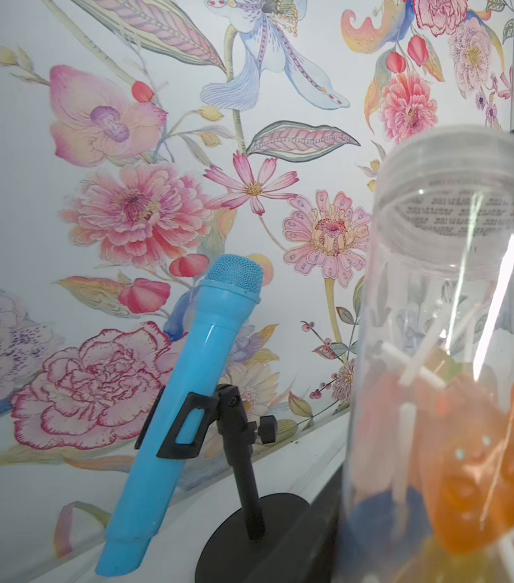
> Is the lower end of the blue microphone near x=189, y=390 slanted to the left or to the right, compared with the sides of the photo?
To the left
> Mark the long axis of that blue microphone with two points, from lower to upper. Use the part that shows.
x=111, y=576 and x=245, y=258
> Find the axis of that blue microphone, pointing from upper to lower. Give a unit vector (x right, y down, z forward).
(-0.33, 0.93, -0.17)
